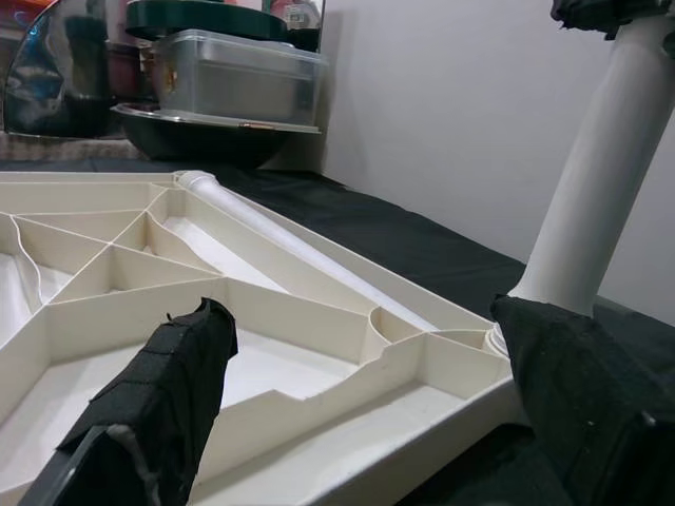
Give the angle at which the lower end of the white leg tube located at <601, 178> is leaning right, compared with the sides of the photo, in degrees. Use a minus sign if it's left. -20
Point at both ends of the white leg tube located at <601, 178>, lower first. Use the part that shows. <554, 309> and <661, 17>
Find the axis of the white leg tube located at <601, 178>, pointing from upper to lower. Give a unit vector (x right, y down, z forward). [-0.18, 0.94, 0.28]
